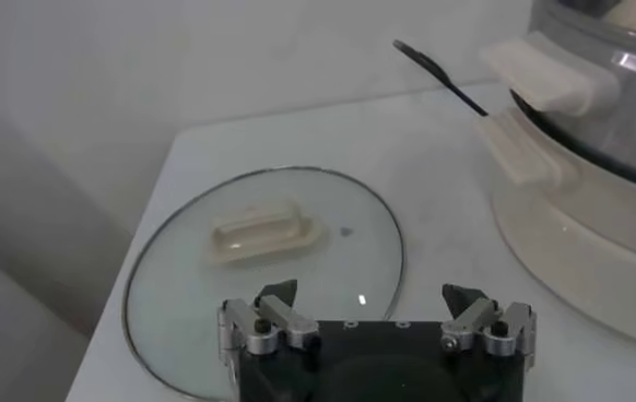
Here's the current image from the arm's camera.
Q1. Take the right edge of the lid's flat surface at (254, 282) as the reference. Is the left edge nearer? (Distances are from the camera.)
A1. no

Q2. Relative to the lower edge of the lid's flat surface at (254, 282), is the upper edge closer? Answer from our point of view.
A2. no

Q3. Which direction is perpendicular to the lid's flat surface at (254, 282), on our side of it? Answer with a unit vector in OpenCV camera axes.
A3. x=-0.15, y=-0.71, z=-0.69

